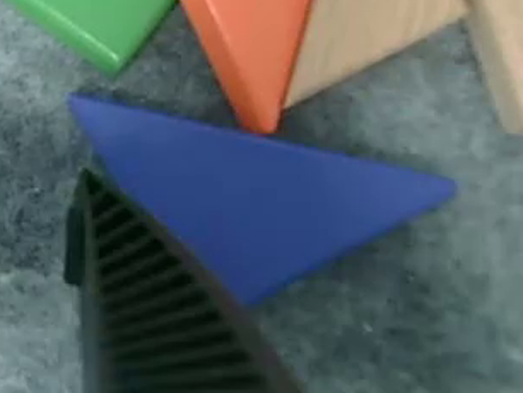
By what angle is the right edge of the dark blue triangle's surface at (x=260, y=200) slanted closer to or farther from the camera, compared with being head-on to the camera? 8 deg farther
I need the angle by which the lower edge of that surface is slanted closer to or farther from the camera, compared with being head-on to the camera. 1 deg closer
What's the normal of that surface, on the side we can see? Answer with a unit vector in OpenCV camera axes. x=0.13, y=-0.02, z=-0.99
